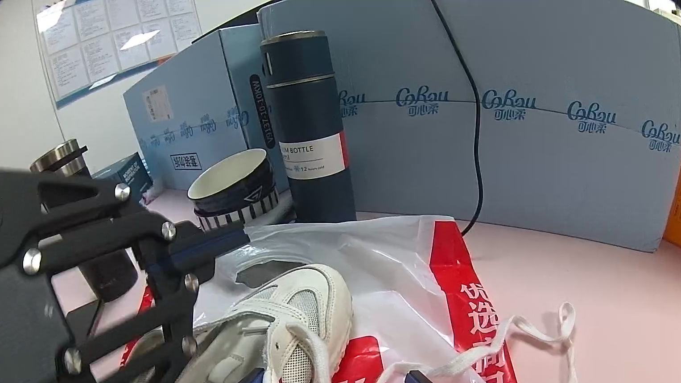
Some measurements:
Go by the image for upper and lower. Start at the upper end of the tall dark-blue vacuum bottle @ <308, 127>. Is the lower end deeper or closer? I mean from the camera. Deeper
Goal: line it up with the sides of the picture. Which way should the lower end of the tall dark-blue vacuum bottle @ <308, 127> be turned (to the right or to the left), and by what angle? Turn it left by 12°
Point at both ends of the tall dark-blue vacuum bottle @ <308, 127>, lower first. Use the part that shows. <328, 225> and <288, 33>
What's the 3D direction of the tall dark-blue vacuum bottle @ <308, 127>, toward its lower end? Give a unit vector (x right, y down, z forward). [0.16, 0.92, 0.36]
